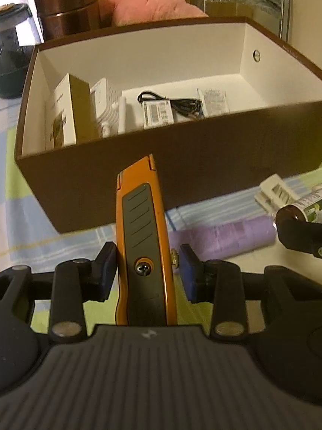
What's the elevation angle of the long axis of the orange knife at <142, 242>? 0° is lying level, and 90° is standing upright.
5°
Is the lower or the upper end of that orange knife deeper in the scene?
upper
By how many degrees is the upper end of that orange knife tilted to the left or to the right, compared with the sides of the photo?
left by 5°
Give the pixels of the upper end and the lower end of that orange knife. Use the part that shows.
<135, 156> and <151, 327>
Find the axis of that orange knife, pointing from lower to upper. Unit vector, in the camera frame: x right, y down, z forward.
x=-0.12, y=-0.88, z=0.45
